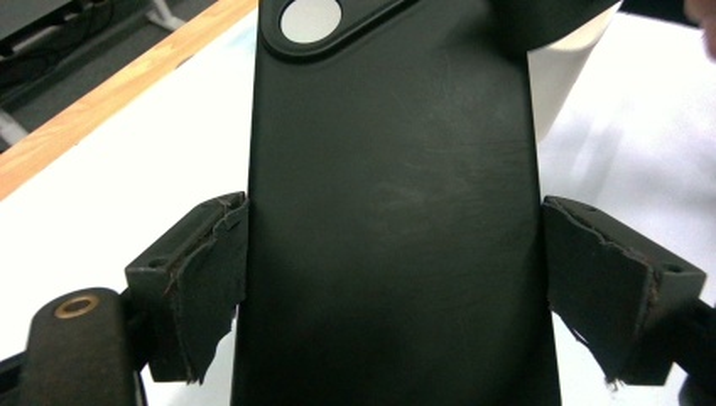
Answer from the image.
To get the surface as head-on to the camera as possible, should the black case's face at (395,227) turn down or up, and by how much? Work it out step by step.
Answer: Normal (right, down, forward): [-0.09, -0.19, -0.98]
Result: turn it down by 7°
